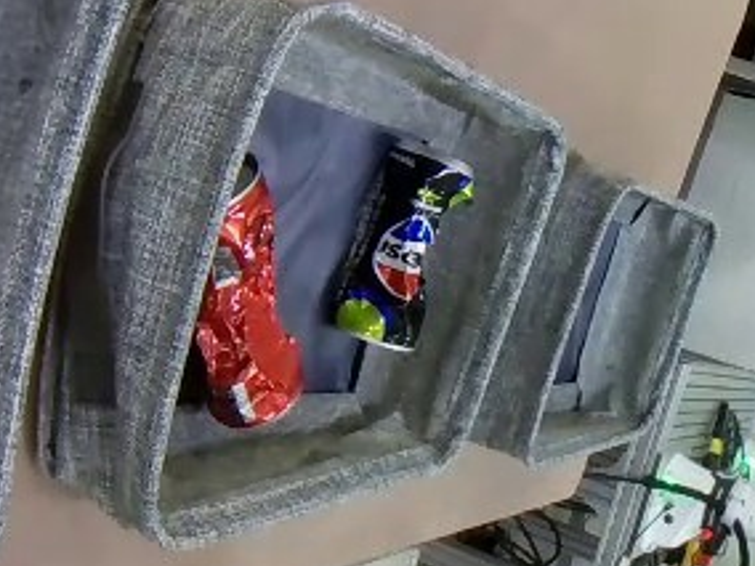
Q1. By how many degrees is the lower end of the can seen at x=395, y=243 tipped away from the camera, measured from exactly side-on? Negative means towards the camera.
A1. -4

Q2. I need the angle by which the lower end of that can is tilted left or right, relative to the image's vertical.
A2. Left by 20 degrees

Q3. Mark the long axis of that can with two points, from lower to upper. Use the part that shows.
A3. x=361, y=340 and x=433, y=148

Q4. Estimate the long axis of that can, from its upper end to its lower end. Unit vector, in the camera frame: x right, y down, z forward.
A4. x=-0.34, y=0.94, z=-0.03

